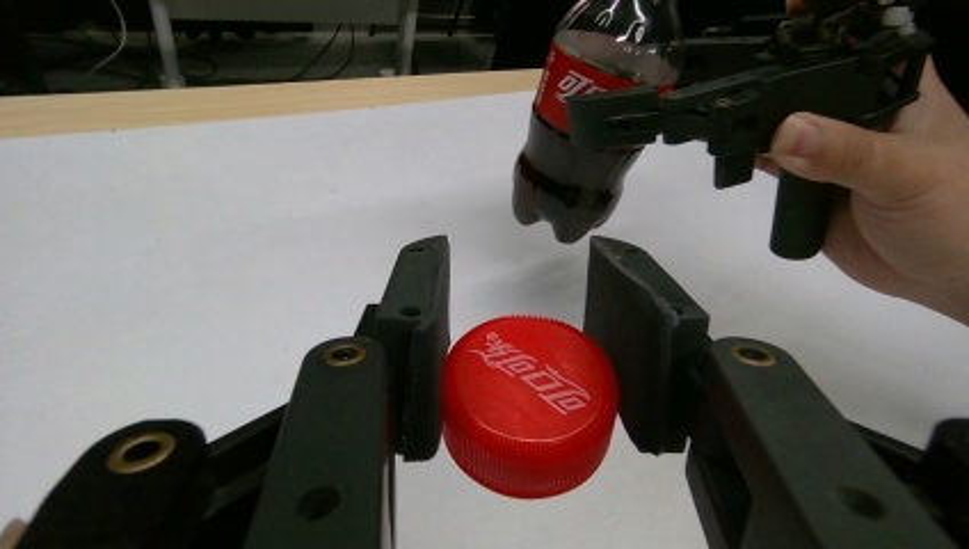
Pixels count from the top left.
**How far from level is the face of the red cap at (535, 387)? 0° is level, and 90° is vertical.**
11°

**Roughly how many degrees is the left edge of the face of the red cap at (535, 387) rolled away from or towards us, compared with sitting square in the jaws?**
3° towards us

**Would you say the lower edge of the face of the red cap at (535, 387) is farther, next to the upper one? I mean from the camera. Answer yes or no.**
no

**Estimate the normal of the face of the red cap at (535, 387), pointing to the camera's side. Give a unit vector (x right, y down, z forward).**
[0.06, -0.78, -0.63]

